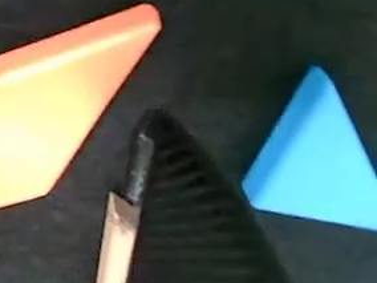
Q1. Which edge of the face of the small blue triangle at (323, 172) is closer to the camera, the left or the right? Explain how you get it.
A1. Normal (right, down, forward): x=0.24, y=0.64, z=-0.73
Result: left

